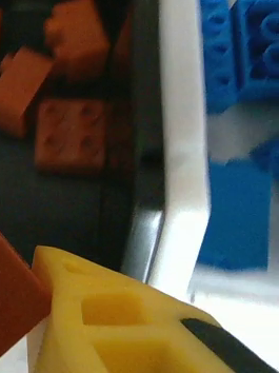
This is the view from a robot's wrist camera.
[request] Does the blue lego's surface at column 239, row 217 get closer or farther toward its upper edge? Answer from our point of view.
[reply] farther
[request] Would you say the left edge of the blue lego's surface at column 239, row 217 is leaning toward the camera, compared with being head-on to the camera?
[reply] yes
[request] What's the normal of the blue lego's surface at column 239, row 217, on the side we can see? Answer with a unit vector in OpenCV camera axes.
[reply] x=0.25, y=-0.25, z=-0.94
